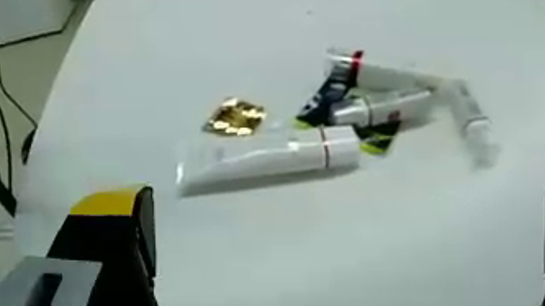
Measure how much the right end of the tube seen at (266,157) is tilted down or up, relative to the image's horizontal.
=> 7 deg up
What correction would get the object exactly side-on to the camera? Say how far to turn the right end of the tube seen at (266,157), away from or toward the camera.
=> turn it 4 deg away from the camera
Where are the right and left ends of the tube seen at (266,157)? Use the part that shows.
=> (359,142) and (174,165)
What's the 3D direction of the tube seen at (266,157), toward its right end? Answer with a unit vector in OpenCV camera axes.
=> [0.99, -0.14, -0.05]
